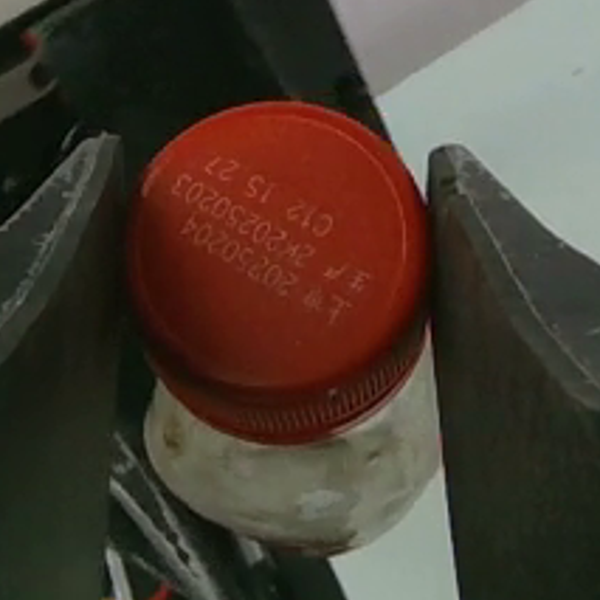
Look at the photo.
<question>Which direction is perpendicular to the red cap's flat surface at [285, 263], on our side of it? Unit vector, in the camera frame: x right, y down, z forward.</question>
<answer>x=-0.09, y=-0.33, z=-0.94</answer>
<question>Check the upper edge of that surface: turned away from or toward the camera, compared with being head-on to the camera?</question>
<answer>Away from the camera</answer>
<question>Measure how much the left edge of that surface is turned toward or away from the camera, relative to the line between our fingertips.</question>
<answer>Away from the camera by 5 degrees</answer>
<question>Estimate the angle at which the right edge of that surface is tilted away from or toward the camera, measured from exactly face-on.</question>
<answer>Toward the camera by 6 degrees</answer>
